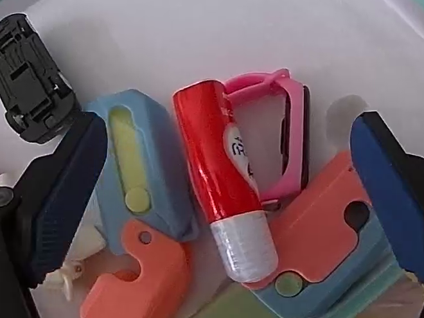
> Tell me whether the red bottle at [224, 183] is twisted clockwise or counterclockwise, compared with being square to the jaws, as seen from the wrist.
CCW
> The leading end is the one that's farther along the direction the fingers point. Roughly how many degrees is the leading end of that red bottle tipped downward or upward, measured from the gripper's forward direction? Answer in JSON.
{"direction": "up", "degrees": 46}
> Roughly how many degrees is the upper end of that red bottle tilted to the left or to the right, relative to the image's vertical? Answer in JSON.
{"direction": "left", "degrees": 17}
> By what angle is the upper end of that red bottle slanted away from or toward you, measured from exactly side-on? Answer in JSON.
{"direction": "away", "degrees": 5}
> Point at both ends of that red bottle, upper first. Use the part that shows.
[194, 83] and [255, 281]
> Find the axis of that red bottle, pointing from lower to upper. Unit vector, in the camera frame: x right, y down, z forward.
(-0.28, -0.95, 0.15)
